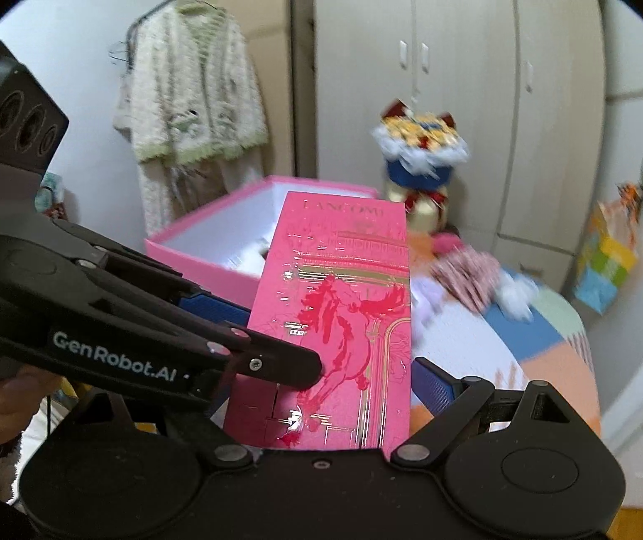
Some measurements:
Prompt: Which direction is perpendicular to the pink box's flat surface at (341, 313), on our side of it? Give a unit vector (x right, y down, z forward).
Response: x=-0.03, y=-0.65, z=-0.76

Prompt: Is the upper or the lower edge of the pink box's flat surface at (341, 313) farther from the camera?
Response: The upper edge

